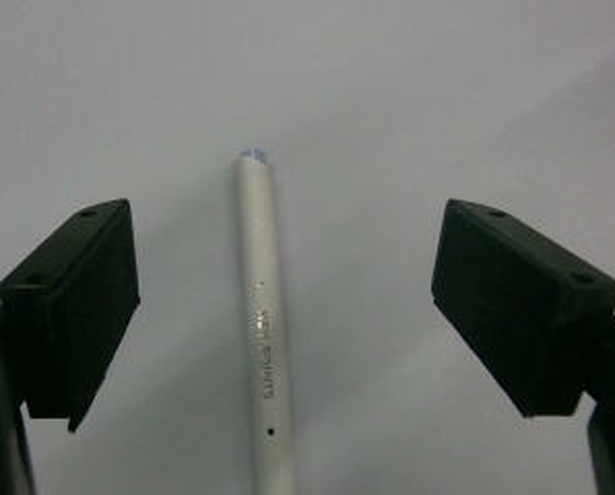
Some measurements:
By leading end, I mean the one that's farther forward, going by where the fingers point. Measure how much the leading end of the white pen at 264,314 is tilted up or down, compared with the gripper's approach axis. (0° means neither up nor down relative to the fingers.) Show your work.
Ends: upper 250,151; lower 280,494
Axis, lower to upper (right, down, forward): x=-0.11, y=-0.96, z=0.24
Fingers: x=-0.11, y=-0.30, z=0.95
Result: 58 degrees up

